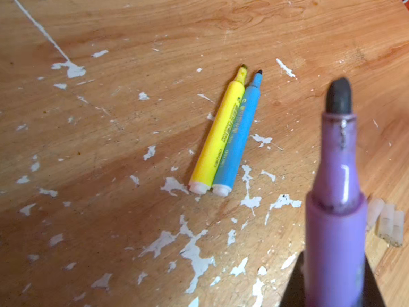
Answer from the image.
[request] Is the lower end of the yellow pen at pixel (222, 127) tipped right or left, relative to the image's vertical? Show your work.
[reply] Ends: lower (197, 194); upper (245, 65)
Result: left
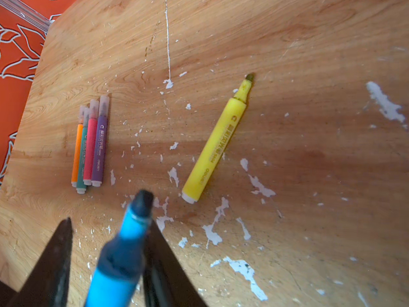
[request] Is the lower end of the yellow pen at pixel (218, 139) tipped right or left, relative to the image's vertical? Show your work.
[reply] Ends: lower (186, 201); upper (253, 73)
Result: left
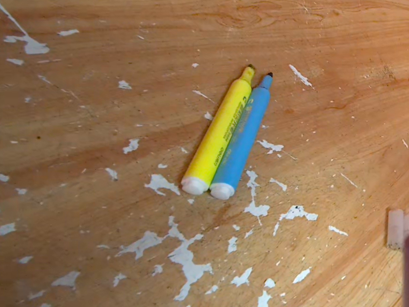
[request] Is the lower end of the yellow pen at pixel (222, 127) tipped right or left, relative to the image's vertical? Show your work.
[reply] Ends: lower (190, 193); upper (251, 65)
Result: left
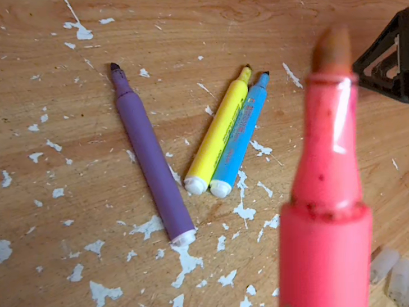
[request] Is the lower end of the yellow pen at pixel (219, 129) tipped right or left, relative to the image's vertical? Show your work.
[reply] Ends: lower (190, 193); upper (249, 66)
Result: left
